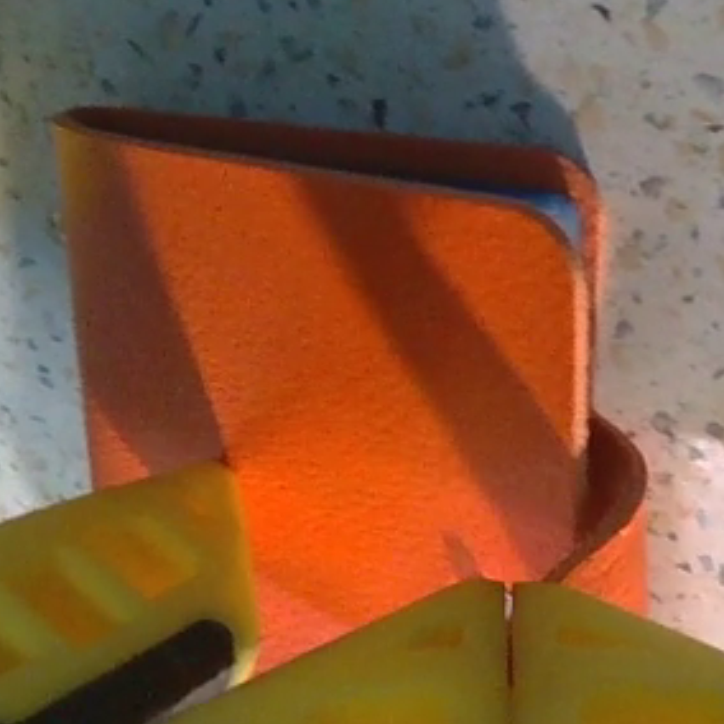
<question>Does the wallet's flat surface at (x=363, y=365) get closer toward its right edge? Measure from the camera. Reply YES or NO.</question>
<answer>YES</answer>
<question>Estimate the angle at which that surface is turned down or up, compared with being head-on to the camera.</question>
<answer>25° down</answer>
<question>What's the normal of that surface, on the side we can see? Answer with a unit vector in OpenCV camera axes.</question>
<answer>[-0.47, 0.38, -0.80]</answer>
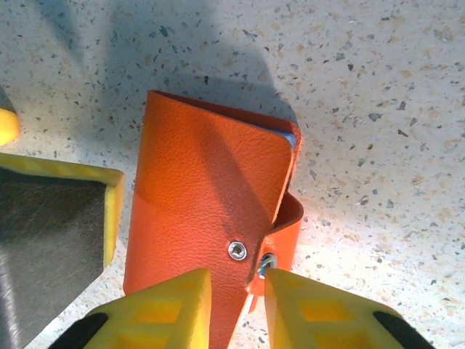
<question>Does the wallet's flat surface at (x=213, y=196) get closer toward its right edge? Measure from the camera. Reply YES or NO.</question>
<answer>YES</answer>
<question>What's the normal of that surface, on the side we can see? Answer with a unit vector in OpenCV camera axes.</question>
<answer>[-0.35, 0.18, -0.92]</answer>
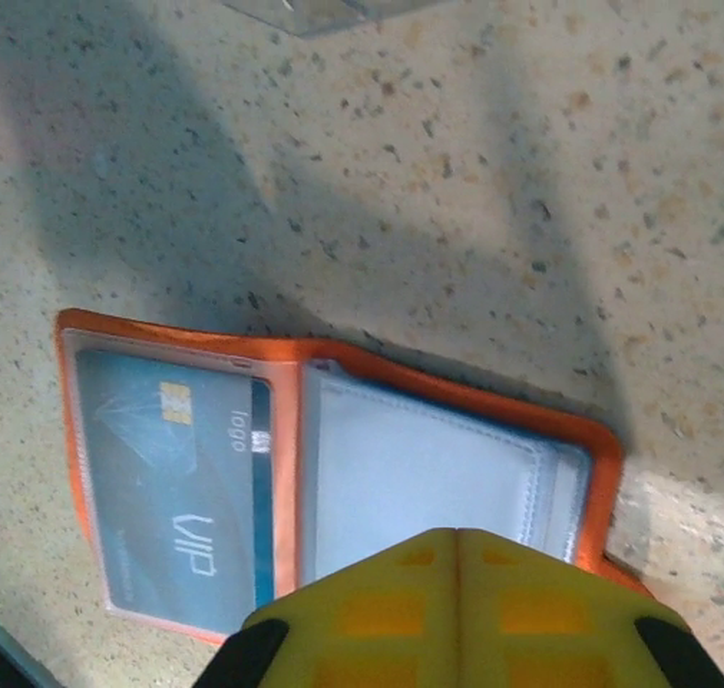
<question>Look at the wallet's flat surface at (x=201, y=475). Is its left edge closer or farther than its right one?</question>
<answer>farther</answer>
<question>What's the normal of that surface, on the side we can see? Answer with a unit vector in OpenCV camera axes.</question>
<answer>[-0.36, 0.29, -0.89]</answer>
